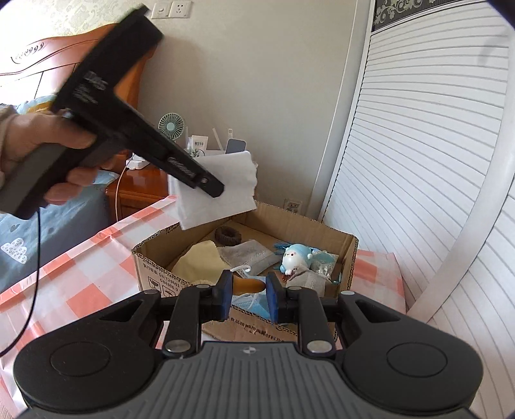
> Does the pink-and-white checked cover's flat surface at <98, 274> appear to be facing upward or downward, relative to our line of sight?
up
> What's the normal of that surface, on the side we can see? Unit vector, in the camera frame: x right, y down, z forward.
x=0.19, y=-0.85, z=-0.48
